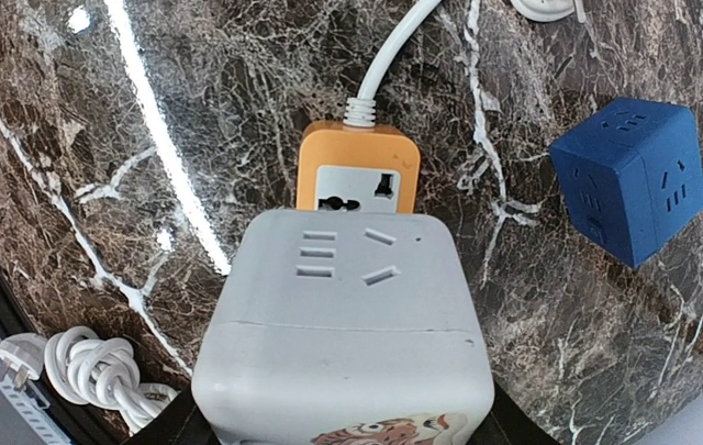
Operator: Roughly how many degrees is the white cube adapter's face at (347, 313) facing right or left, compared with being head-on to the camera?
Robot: right by 3 deg
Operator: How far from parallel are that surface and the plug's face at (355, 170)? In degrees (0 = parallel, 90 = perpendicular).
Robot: 76 deg
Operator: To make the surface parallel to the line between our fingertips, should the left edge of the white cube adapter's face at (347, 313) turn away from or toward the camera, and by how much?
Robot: turn it away from the camera by 2 deg
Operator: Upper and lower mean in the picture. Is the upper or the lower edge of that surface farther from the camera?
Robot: upper
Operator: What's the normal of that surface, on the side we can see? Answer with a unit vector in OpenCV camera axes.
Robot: (0.04, -0.82, -0.57)
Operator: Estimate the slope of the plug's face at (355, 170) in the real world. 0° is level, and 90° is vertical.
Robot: 1 deg
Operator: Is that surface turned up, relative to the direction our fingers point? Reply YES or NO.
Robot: YES
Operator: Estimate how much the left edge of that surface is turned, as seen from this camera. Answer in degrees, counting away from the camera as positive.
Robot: -4
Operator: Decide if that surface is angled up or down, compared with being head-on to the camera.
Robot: down
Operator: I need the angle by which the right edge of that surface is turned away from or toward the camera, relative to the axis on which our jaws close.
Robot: away by 3 deg
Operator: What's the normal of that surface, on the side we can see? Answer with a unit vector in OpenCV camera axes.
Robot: (0.07, 0.35, -0.93)
